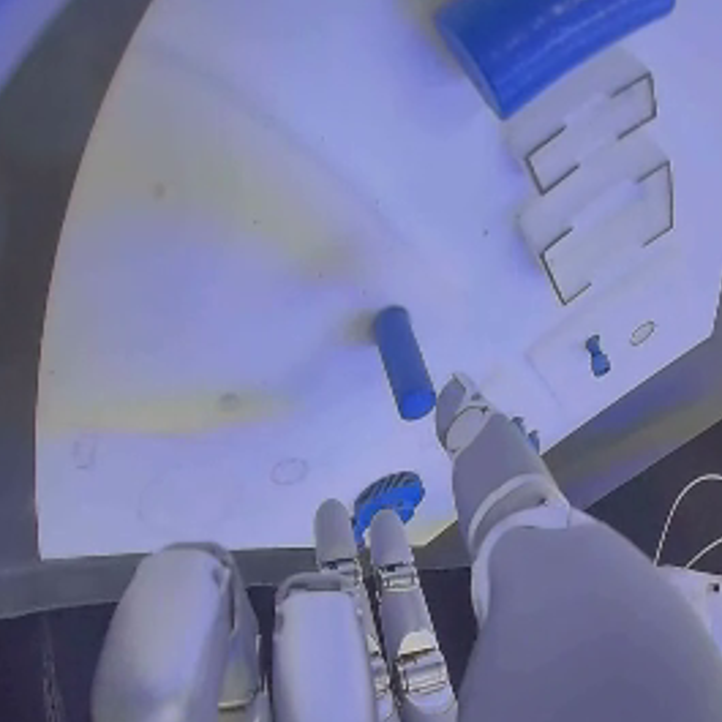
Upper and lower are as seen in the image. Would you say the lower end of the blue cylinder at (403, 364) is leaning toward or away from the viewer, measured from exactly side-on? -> toward the viewer
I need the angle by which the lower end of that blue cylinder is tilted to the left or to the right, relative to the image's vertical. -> 19° to the right
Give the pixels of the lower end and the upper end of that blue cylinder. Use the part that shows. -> (421, 417) and (385, 309)
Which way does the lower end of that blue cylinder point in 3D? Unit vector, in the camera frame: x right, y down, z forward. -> (0.25, 0.71, -0.65)
